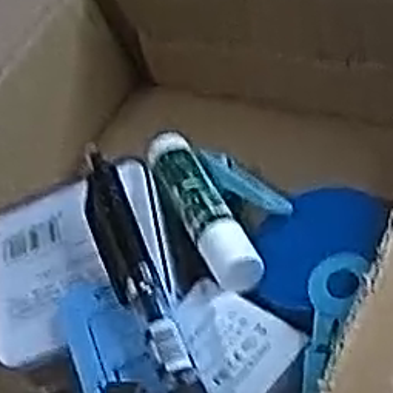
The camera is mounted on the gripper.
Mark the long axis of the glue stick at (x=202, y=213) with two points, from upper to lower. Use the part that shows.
(x=156, y=136) and (x=250, y=289)
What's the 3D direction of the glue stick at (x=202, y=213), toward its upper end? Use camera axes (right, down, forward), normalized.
[-0.36, -0.59, 0.72]
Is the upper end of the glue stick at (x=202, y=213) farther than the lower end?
yes
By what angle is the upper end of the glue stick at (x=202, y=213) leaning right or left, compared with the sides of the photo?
left by 31°
